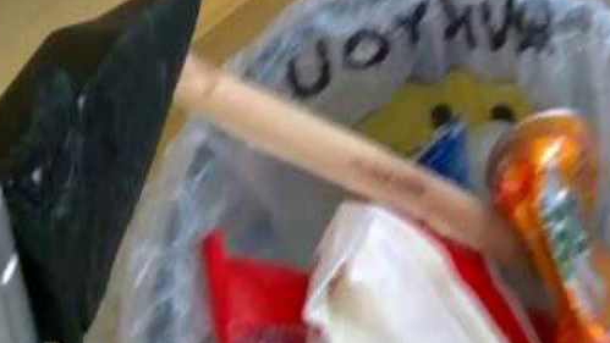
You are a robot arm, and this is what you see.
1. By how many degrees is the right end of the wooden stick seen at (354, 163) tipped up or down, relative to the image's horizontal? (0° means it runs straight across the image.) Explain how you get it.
Ends: right (530, 248); left (179, 78)
Result: down by 26 degrees
